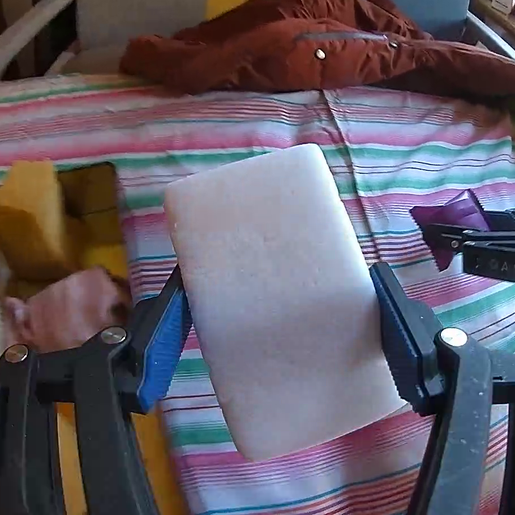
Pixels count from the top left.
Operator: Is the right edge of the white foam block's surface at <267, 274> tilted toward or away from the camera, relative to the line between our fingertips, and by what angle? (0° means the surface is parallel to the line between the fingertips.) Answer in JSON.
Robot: {"direction": "away", "degrees": 2}
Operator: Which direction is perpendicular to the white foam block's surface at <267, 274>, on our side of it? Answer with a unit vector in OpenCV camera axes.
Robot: (-0.02, -0.15, -0.99)
